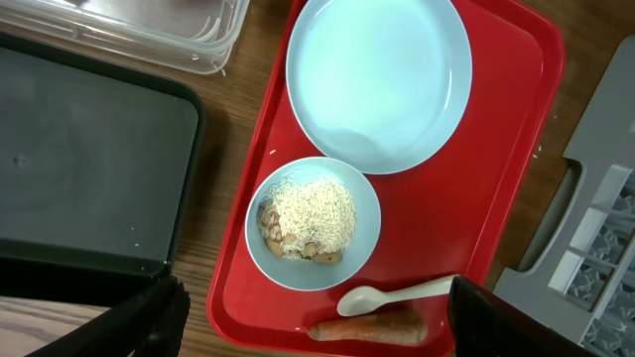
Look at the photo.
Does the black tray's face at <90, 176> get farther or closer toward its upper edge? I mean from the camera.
closer
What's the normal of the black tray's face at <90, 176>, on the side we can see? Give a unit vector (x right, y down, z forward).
(0.24, 0.17, -0.96)
